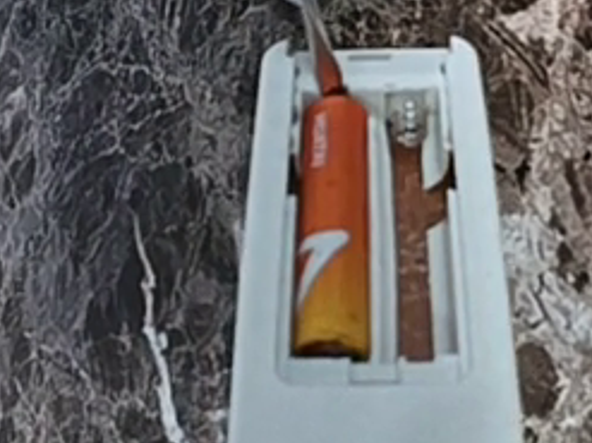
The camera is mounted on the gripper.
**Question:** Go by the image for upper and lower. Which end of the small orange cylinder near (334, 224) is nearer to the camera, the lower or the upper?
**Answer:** lower

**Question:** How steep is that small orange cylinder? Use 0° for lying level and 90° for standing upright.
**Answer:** 24°

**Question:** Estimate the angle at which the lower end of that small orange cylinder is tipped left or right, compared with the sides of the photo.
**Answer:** 2° left

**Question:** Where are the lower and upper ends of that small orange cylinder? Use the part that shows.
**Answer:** (329, 359) and (340, 89)

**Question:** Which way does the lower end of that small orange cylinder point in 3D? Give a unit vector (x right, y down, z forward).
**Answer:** x=-0.06, y=0.82, z=-0.57

